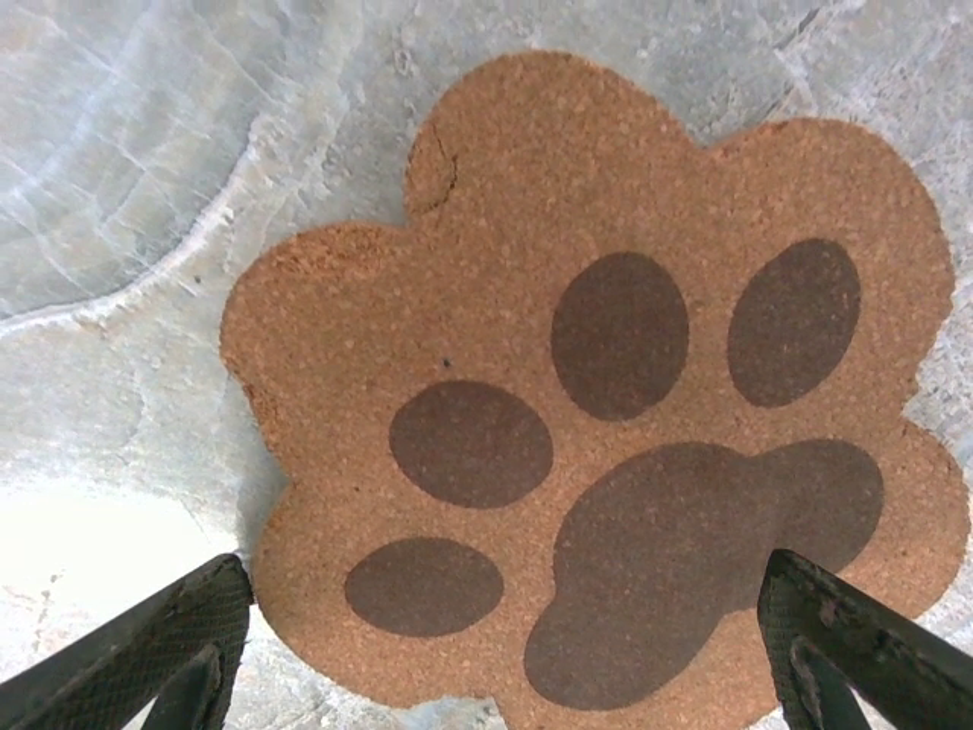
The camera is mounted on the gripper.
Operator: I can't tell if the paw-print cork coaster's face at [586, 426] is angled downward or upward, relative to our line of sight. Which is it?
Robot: downward
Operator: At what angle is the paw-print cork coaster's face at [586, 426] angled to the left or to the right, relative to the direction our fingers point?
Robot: to the right by 6°
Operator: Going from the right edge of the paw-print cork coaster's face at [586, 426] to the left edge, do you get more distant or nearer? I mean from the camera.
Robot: nearer
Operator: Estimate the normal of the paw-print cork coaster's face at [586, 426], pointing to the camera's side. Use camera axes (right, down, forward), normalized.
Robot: [0.08, 0.31, -0.95]
